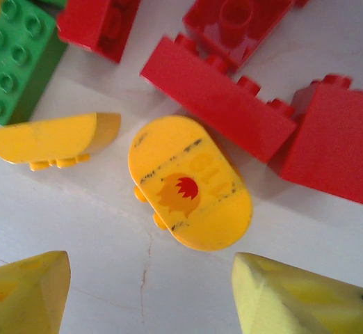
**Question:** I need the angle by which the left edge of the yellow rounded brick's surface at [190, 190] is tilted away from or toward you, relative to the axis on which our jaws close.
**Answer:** 14 deg away

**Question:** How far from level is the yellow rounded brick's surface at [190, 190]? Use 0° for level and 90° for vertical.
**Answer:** 1 deg

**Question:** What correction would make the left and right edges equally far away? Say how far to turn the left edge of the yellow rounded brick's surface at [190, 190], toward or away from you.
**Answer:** Turn it 5 deg toward me

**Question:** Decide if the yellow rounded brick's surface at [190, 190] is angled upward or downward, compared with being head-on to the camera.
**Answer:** Down

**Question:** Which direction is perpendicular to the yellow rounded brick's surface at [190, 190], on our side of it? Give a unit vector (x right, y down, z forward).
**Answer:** x=-0.12, y=0.16, z=-0.98

